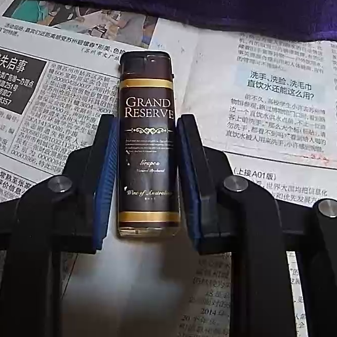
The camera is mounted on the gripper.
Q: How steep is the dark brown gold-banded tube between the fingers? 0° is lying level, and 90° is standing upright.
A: 2 degrees
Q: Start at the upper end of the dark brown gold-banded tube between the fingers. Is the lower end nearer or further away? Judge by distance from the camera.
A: Nearer
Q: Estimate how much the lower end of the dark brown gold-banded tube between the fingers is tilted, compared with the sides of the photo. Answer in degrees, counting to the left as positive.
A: 0
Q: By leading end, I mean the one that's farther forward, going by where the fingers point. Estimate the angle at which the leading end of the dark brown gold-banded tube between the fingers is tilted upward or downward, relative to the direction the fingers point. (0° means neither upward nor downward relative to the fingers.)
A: 41 degrees upward
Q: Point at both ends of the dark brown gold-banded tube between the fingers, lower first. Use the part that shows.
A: (148, 235) and (147, 51)
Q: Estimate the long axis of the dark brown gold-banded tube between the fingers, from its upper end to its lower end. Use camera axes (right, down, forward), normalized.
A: [0.03, 0.98, -0.20]
